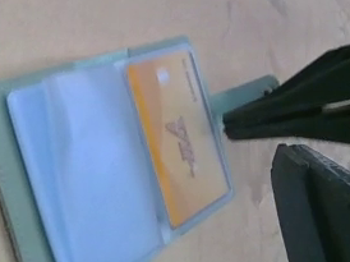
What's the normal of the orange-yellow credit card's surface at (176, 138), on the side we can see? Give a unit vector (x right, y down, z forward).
(0.79, -0.12, -0.61)
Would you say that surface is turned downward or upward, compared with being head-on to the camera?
Up.
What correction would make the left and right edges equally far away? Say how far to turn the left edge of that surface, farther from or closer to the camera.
Turn it 53° farther from the camera.
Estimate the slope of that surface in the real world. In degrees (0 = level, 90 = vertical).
1°.
